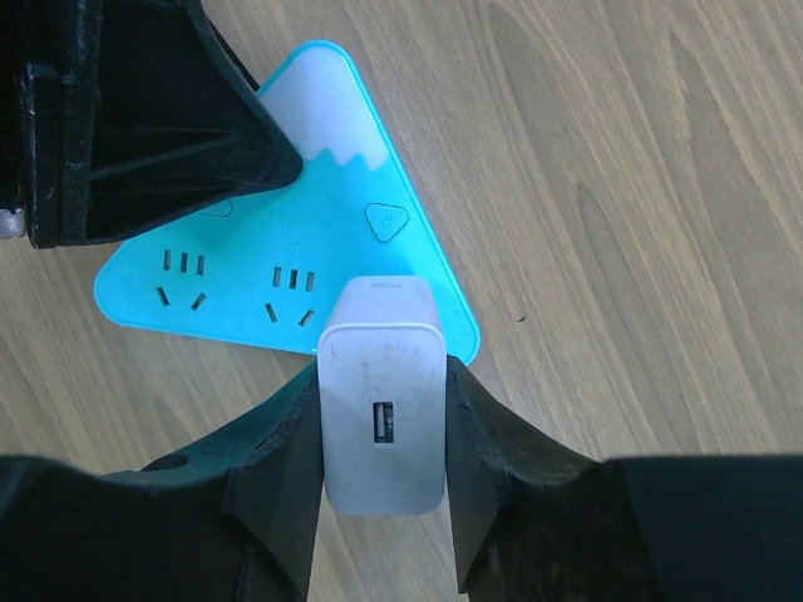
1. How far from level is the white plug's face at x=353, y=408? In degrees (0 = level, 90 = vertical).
10 degrees
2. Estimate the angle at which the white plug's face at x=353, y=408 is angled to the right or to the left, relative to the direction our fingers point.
2 degrees to the right
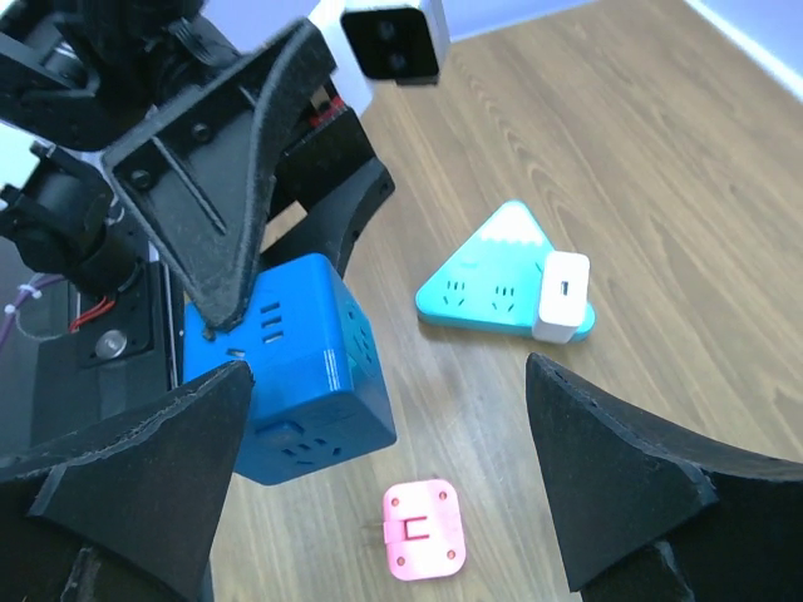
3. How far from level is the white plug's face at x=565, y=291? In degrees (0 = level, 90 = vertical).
12 degrees
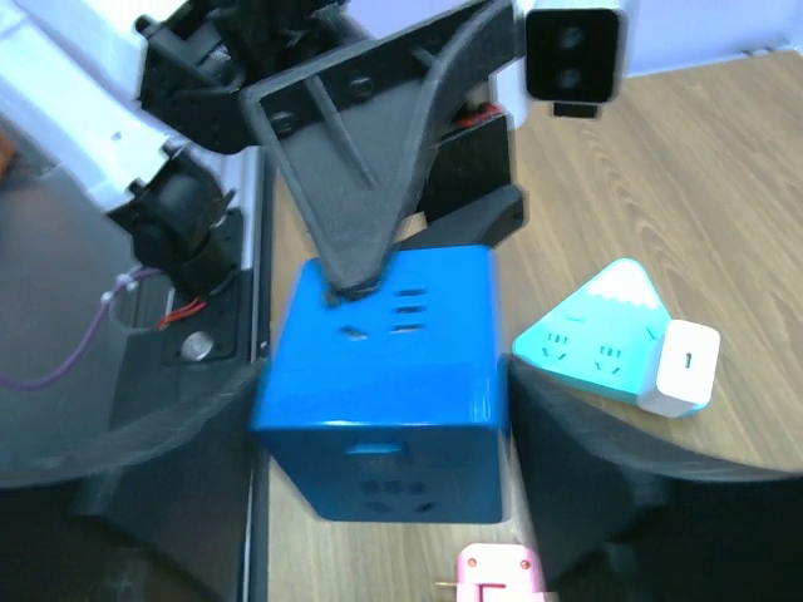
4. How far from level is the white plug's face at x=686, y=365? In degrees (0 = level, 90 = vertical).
12 degrees
